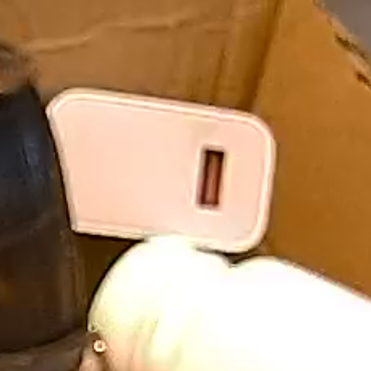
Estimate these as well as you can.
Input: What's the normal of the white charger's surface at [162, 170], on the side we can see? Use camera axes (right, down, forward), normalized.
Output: [0.16, -0.02, -0.99]
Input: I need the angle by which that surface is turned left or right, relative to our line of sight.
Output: right by 8°
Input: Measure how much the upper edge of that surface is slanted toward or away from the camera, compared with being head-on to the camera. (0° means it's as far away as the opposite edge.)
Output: away from the camera by 2°
